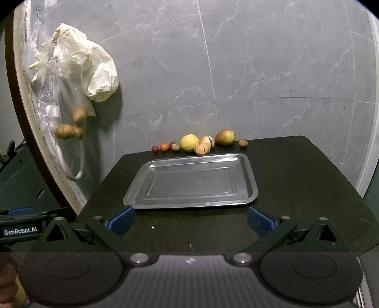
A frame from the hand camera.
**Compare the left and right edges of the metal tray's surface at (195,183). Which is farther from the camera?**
The left edge.

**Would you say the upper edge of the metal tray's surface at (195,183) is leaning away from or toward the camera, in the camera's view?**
Away from the camera.

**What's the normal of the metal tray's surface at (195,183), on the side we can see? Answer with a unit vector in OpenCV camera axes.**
x=-0.17, y=-0.87, z=-0.46

